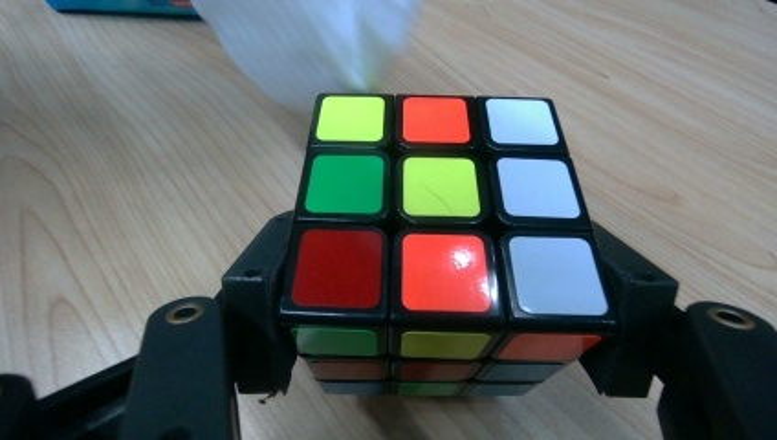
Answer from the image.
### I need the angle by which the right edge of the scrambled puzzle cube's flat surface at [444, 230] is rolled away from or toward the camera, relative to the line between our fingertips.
1° toward

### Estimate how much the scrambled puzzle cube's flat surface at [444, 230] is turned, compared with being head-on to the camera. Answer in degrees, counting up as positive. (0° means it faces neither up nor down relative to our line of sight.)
30

